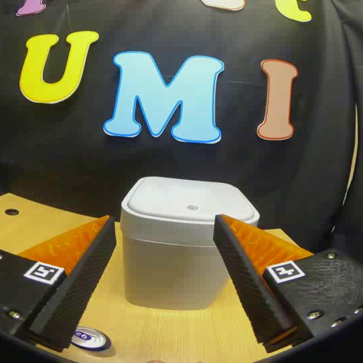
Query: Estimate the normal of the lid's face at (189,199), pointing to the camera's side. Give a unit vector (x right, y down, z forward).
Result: (0.09, -0.96, -0.26)
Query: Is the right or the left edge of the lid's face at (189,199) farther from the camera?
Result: The right edge.
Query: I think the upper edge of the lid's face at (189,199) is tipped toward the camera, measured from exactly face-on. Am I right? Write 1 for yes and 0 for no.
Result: 0
